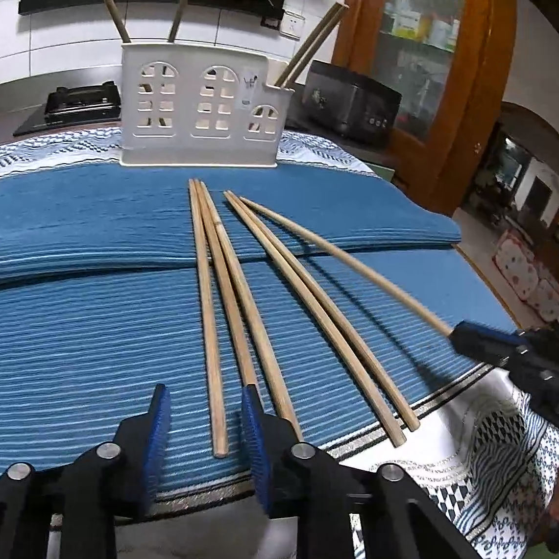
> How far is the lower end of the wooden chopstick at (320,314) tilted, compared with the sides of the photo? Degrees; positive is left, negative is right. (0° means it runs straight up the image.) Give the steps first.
Ends: lower (400,445); upper (225,192)
Result: -35
